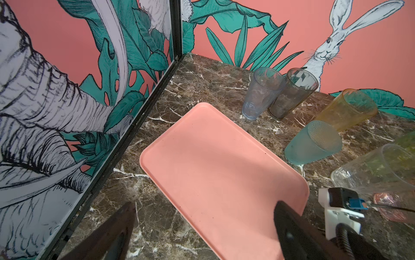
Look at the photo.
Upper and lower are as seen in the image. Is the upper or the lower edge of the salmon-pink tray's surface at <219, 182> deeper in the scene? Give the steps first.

Normal (right, down, forward): [0.12, -0.51, -0.85]
Result: upper

